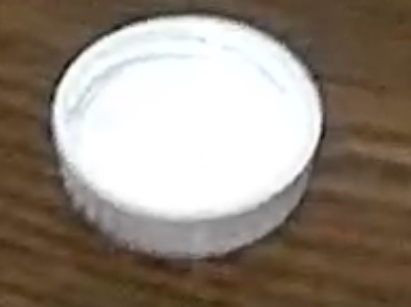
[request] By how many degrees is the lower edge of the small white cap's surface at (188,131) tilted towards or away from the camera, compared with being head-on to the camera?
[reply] towards by 38 degrees
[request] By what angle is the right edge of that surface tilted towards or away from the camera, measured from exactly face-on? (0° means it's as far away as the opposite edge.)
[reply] towards by 1 degree
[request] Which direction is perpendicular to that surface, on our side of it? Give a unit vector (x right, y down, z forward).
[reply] x=0.00, y=-0.61, z=-0.80
